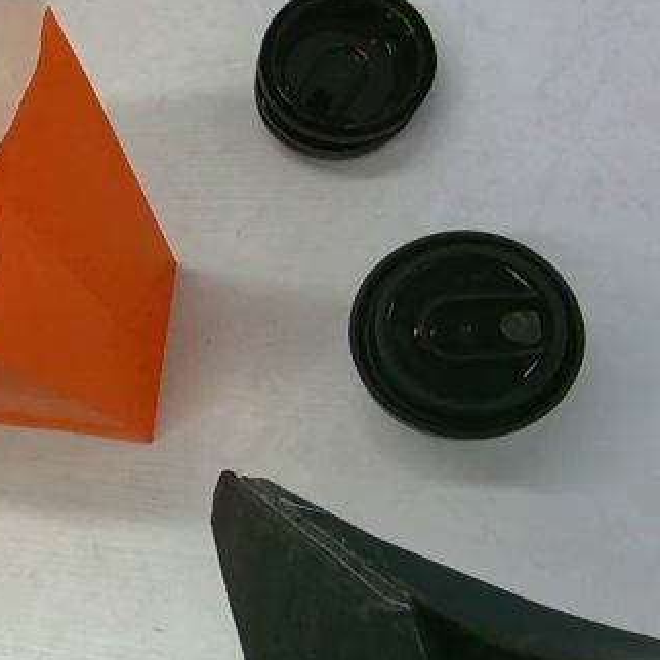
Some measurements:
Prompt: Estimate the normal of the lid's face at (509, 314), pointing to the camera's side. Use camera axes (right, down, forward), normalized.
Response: [-0.04, -0.18, -0.98]

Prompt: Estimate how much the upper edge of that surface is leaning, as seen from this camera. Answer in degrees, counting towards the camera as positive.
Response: -11

